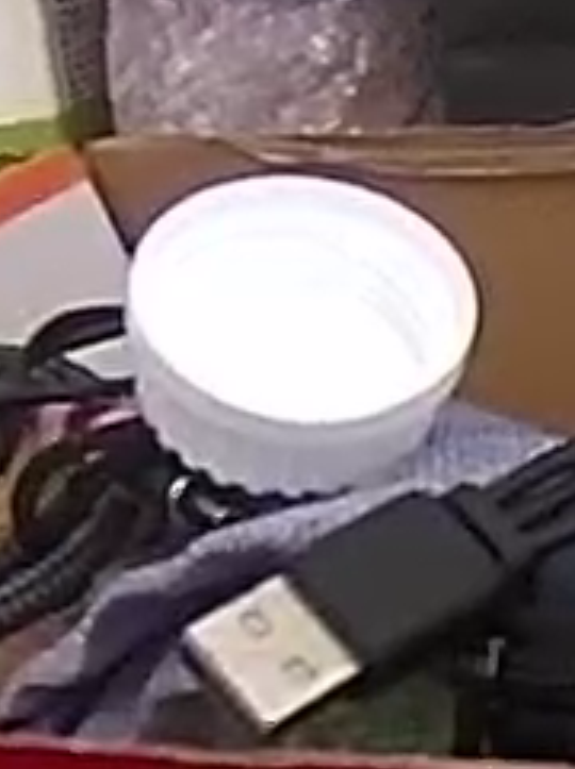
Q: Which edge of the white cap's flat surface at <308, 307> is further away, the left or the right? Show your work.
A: Normal (right, down, forward): x=0.11, y=-0.68, z=-0.72
Result: right
